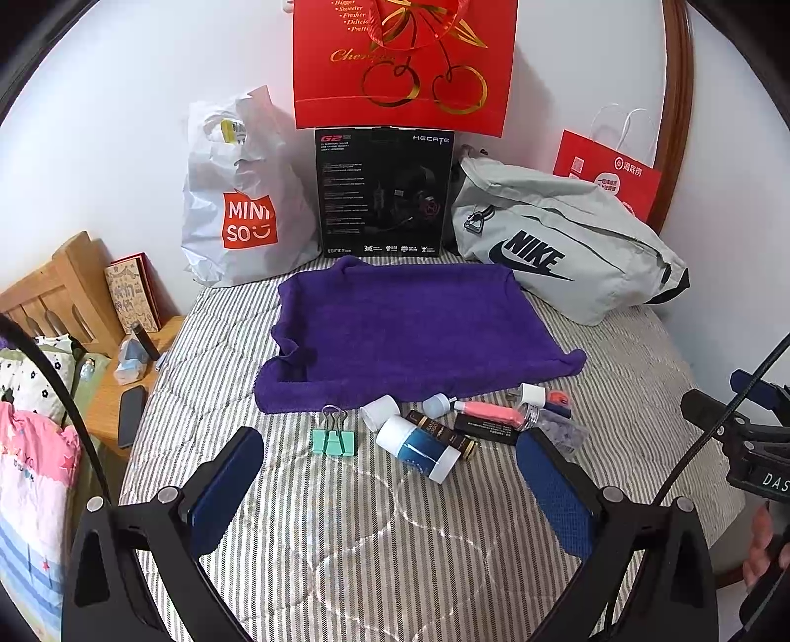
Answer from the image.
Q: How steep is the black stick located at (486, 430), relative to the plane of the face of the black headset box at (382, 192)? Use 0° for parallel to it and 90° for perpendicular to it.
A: 22°
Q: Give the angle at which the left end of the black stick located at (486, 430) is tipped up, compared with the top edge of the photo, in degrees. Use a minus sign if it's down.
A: 15
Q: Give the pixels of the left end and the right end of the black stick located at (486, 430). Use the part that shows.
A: (454, 421) and (518, 438)
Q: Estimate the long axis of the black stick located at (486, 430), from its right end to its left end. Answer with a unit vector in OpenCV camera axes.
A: x=-0.95, y=-0.25, z=0.19
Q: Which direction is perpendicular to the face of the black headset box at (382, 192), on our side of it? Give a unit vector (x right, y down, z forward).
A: x=0.07, y=0.69, z=-0.72
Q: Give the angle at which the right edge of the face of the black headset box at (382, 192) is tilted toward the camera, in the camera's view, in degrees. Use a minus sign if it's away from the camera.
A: -2
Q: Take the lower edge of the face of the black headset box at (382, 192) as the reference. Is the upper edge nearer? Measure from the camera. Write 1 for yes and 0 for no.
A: 1
